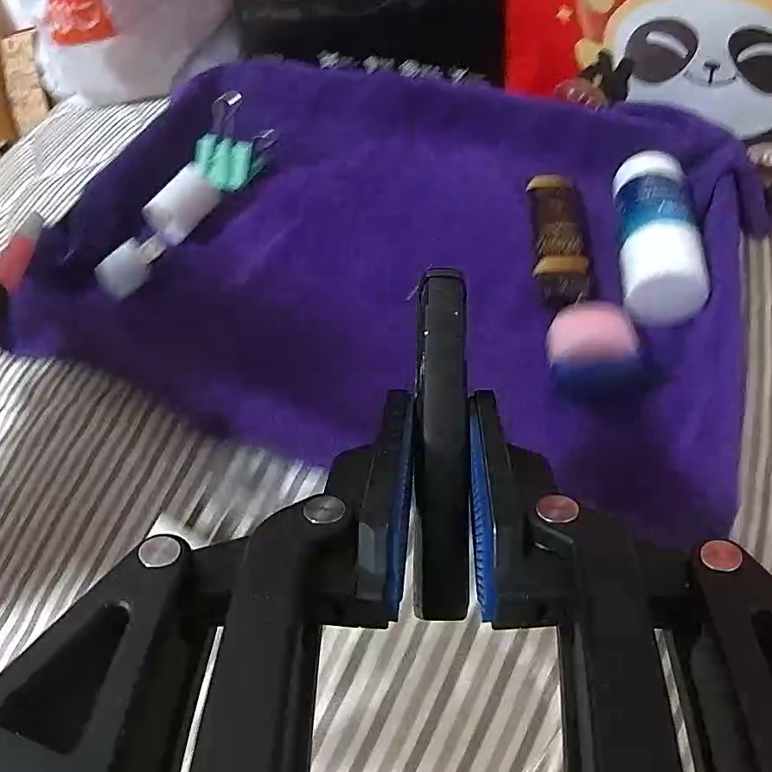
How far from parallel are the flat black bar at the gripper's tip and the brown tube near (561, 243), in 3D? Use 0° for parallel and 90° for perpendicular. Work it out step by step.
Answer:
Ends: upper (439, 269); lower (447, 621)
Axis, lower to upper (right, down, forward): x=0.01, y=-0.97, z=0.22
Other ends: upper (553, 173); lower (568, 313)
Other axis, lower to upper: x=0.13, y=-0.88, z=0.46
Result: 16 degrees.
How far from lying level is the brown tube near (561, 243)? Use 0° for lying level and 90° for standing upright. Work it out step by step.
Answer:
Ends: lower (568, 313); upper (553, 173)
Axis, upper to lower (right, down, forward): x=-0.13, y=0.88, z=-0.46
Up: x=-0.14, y=-0.47, z=-0.87
Result: 1 degree.
